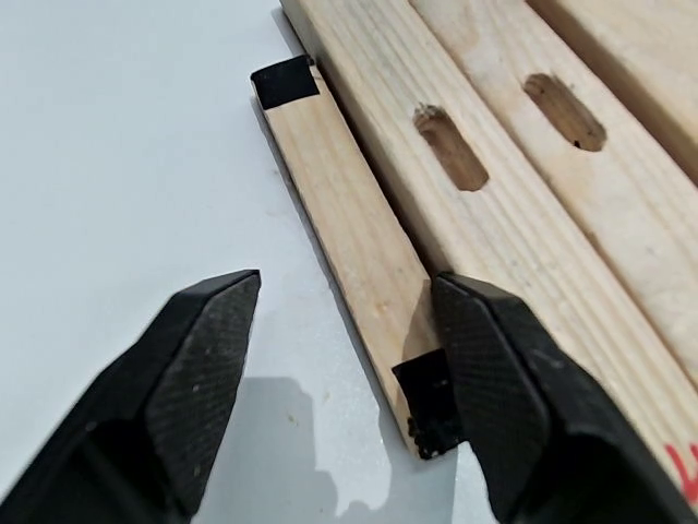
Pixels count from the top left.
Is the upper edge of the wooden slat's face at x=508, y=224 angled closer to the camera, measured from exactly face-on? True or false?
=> false
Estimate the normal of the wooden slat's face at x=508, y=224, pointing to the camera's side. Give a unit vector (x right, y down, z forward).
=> [-0.03, -0.33, -0.94]
